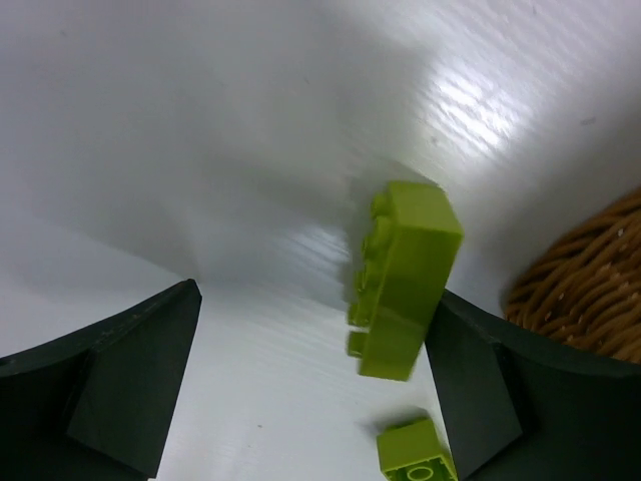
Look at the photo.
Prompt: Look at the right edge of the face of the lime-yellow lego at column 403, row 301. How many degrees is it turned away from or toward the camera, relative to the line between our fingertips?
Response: Toward by 2°

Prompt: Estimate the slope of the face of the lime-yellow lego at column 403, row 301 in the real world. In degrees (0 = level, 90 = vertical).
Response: 3°

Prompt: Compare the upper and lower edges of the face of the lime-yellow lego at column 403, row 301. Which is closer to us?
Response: Upper

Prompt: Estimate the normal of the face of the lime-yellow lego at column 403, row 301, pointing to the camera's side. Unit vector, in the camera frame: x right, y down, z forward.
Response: x=-0.04, y=0.55, z=-0.83

